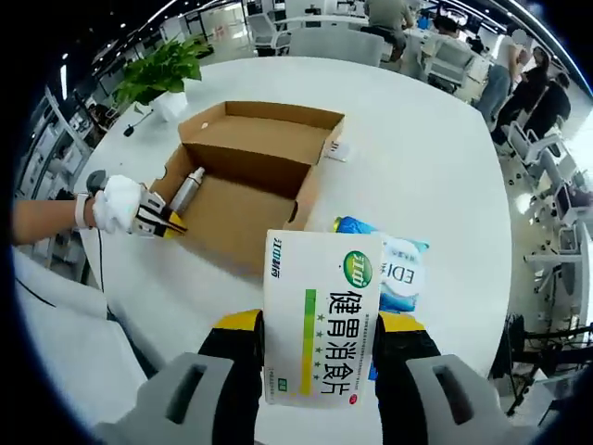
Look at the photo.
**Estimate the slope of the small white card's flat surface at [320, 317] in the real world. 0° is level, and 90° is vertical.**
14°

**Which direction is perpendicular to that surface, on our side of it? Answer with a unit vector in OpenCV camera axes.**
x=-0.11, y=-0.16, z=-0.98

